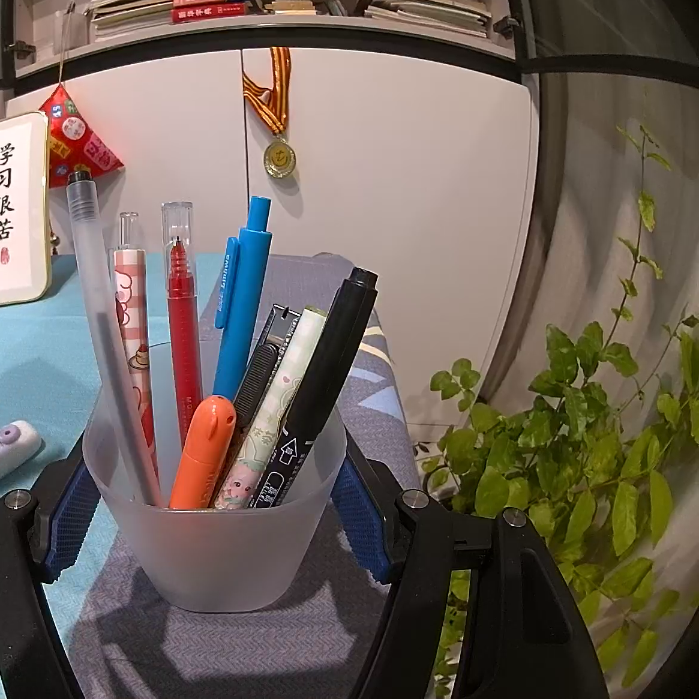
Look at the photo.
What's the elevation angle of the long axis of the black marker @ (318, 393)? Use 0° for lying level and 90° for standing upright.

64 deg

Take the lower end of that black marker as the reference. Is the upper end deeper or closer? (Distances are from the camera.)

closer

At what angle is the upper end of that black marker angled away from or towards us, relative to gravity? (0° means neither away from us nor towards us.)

21 deg away from us

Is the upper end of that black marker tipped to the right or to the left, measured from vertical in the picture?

to the right

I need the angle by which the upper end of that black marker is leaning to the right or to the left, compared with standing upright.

16 deg to the right

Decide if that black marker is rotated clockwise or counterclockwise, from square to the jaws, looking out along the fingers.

clockwise

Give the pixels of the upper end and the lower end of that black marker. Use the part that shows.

(367, 271) and (259, 511)

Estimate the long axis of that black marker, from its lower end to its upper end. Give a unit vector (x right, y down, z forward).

[0.38, -0.90, -0.19]

